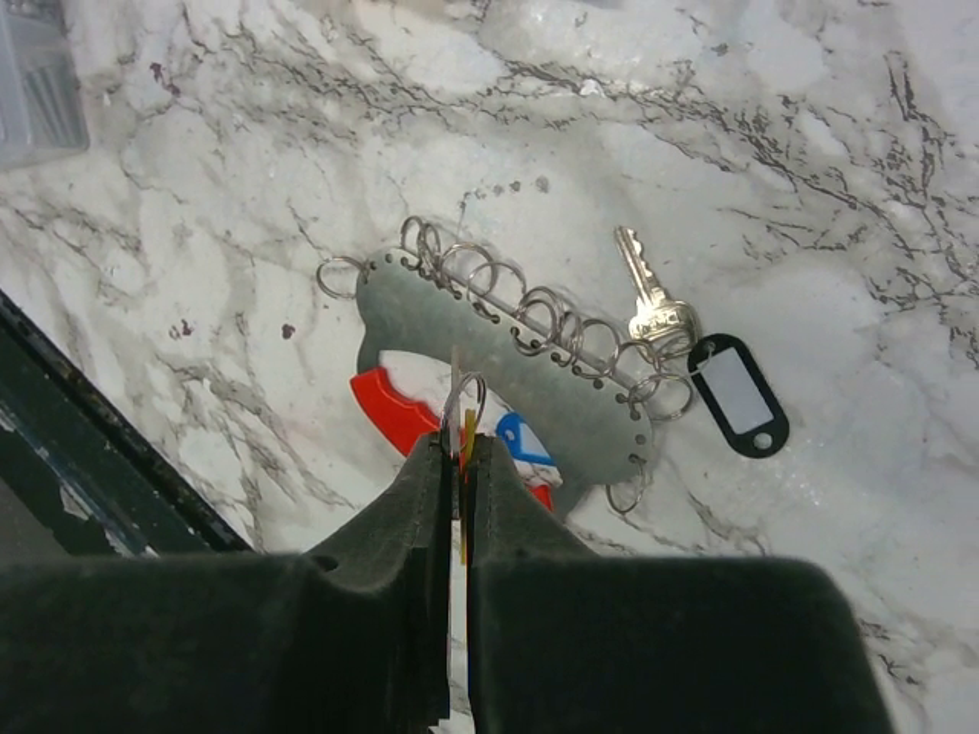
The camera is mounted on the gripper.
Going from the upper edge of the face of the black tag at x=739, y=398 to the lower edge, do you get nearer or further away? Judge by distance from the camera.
further away
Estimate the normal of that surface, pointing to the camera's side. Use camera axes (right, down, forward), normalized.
(-0.43, 0.20, -0.88)
